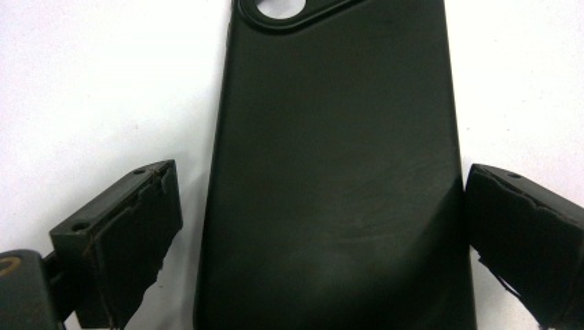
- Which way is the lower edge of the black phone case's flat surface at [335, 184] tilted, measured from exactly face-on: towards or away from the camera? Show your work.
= Normal (right, down, forward): [0.01, -0.23, -0.97]
Result: Towards the camera.
